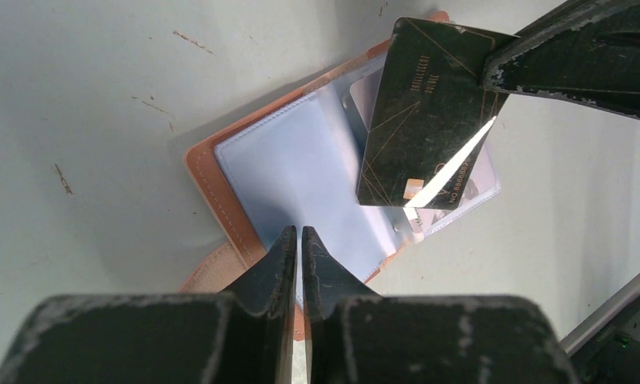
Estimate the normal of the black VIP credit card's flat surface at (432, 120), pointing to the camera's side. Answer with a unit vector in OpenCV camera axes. x=0.00, y=0.52, z=-0.85
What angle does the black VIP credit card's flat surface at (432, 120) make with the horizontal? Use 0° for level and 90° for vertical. 38°
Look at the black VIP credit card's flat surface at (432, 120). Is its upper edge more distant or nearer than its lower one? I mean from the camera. Nearer
